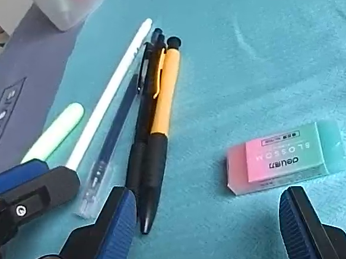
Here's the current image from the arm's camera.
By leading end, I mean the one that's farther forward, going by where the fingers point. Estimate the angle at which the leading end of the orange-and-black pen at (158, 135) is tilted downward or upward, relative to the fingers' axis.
32 degrees upward
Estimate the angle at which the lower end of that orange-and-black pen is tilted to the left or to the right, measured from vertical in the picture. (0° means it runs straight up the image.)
9 degrees to the left
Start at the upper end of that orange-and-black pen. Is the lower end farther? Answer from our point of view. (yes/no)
no
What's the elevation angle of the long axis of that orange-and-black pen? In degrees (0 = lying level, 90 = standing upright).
2 degrees
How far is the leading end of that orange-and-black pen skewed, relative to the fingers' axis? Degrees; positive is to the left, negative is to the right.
-3
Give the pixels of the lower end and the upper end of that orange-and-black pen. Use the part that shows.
(144, 234) and (175, 37)
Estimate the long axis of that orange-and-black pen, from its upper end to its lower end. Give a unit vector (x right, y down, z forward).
[-0.10, 0.78, -0.62]
